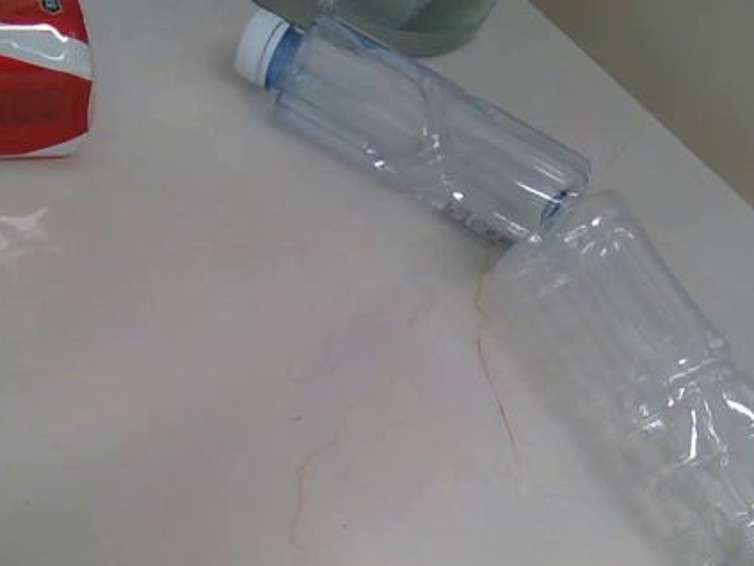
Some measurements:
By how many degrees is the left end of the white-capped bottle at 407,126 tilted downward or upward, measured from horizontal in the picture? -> 31° upward.
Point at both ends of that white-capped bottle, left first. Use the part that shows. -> 245,29 and 563,220
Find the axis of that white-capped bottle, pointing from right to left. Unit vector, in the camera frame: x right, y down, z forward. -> [-0.86, -0.51, -0.01]
